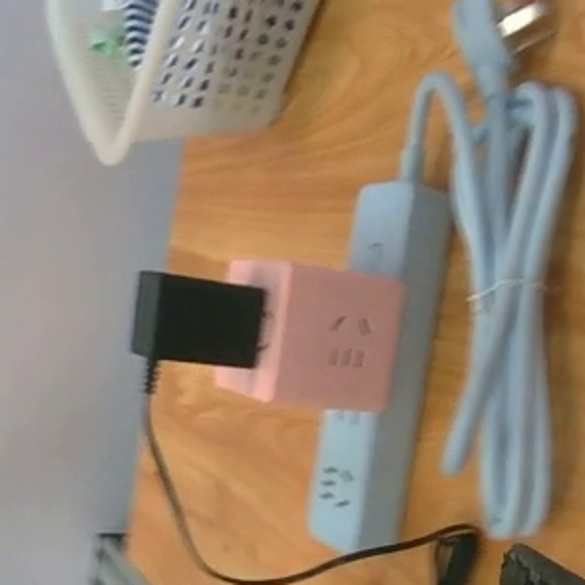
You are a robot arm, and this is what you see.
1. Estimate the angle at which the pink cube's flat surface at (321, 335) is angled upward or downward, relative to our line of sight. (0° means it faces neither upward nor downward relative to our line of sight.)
downward by 5°
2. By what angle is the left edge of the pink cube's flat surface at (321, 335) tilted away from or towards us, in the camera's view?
towards us by 31°
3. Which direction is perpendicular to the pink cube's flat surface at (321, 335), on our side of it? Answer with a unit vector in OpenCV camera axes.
[0.48, 0.04, -0.88]
